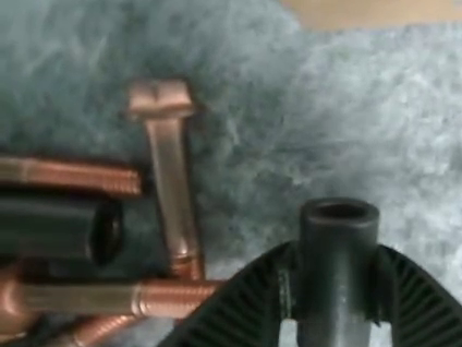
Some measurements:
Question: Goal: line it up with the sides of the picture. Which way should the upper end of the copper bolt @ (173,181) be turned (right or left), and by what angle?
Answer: Turn it 9 degrees right

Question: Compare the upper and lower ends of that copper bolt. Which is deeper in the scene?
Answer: Lower

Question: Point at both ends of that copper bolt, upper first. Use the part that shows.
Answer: (157,80) and (188,281)

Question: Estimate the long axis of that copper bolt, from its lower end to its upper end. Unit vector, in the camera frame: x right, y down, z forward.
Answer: [-0.11, -0.96, -0.24]

